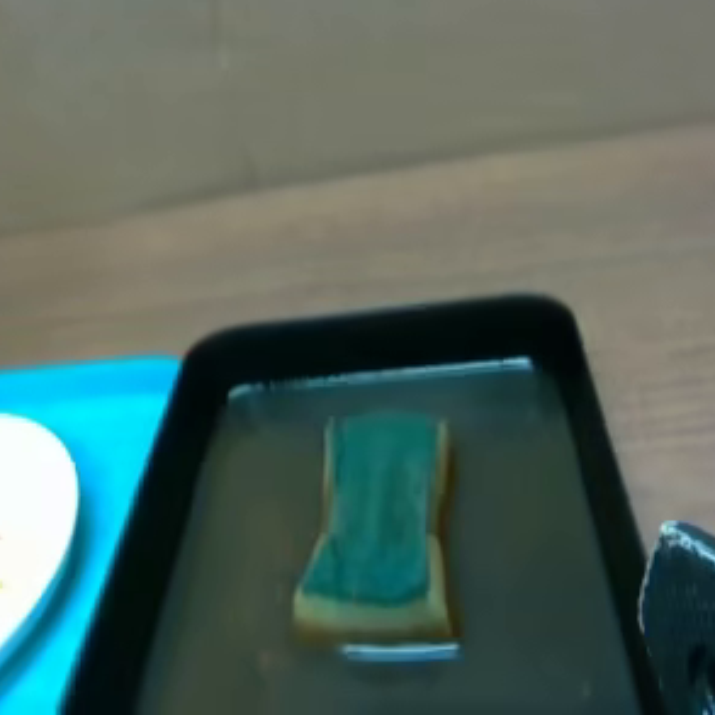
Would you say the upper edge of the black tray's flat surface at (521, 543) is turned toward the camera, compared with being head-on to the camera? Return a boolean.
False
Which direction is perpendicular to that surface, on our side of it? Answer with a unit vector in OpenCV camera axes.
(-0.17, -0.77, -0.61)
